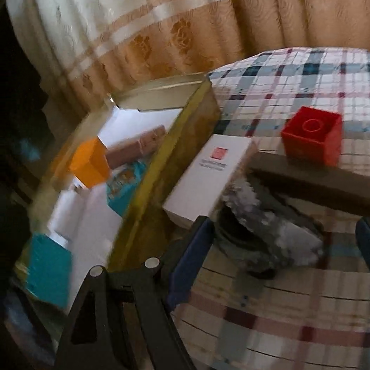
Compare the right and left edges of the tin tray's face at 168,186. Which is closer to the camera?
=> Left.
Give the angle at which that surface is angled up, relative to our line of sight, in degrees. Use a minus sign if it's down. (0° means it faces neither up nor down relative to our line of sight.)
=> -6
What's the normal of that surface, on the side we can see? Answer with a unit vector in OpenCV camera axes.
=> [0.82, 0.06, -0.57]
